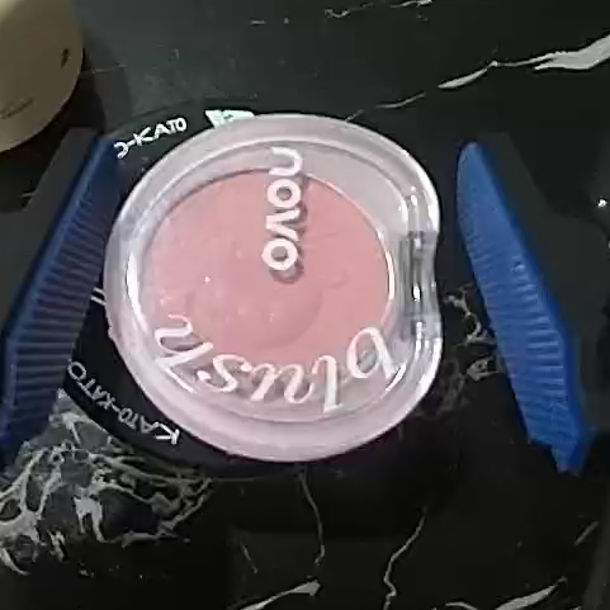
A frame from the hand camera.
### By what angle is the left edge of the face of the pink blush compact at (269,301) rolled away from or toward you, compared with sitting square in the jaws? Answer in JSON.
{"direction": "toward", "degrees": 1}

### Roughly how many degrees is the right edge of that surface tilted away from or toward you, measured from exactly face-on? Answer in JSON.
{"direction": "away", "degrees": 1}

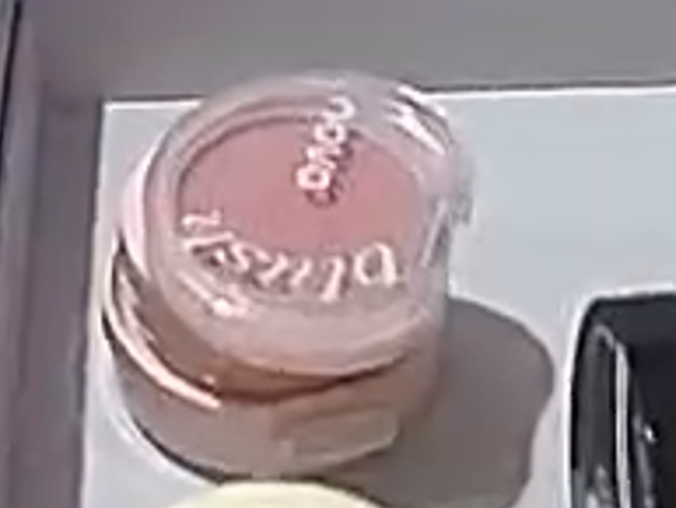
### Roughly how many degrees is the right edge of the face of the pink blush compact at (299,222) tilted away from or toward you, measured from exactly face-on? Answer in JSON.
{"direction": "away", "degrees": 5}

